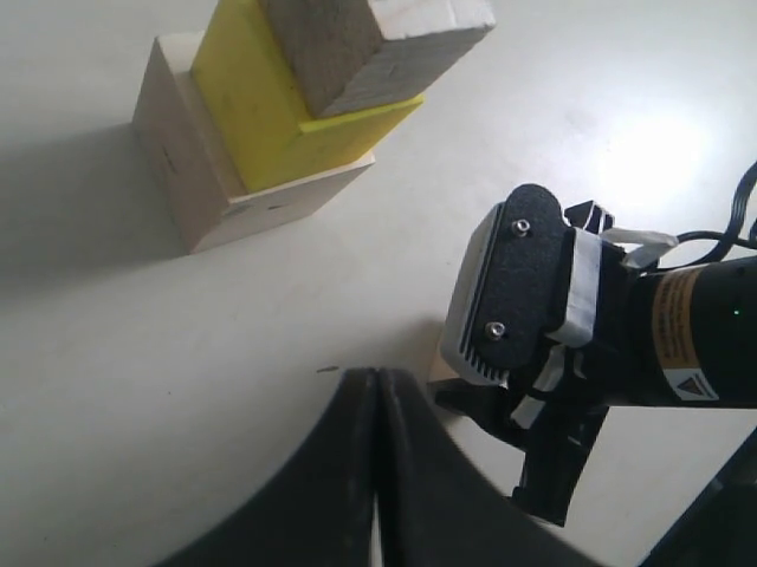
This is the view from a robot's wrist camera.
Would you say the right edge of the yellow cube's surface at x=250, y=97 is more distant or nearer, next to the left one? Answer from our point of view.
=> Nearer
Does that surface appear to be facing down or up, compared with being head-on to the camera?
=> Down
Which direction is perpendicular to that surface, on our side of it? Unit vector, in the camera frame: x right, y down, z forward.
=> [-0.75, 0.36, -0.56]
